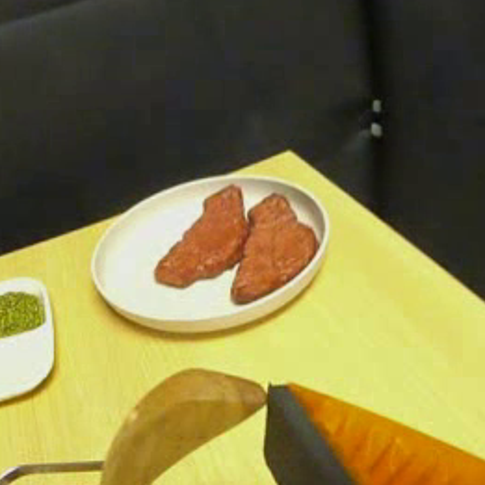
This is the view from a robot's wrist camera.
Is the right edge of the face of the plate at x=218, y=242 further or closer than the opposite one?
Closer.
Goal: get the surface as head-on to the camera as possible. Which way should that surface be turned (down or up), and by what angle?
Turn it down by 48 degrees.
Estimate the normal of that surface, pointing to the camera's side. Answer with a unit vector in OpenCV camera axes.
[-0.30, -0.70, -0.64]
